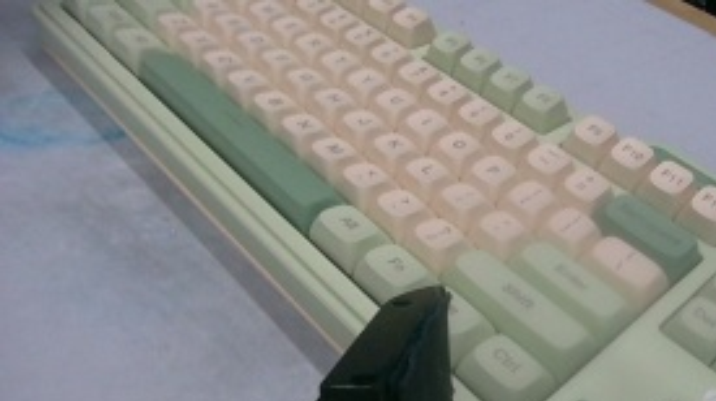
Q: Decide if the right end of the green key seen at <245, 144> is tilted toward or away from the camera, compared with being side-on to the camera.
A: toward
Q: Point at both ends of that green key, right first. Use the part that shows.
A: <326, 217> and <146, 56>
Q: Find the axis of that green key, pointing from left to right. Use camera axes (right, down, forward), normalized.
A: x=0.56, y=0.48, z=-0.67
